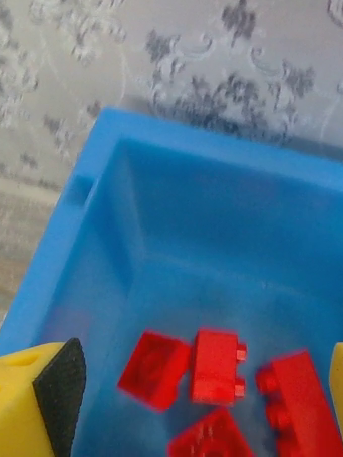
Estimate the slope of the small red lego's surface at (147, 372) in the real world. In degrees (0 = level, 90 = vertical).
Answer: 33°
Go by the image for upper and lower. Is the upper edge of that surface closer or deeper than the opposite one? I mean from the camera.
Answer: Deeper
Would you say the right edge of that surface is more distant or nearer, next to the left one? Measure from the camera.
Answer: Nearer
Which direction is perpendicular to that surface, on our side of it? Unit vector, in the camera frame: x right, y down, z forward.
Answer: (-0.50, -0.59, -0.63)
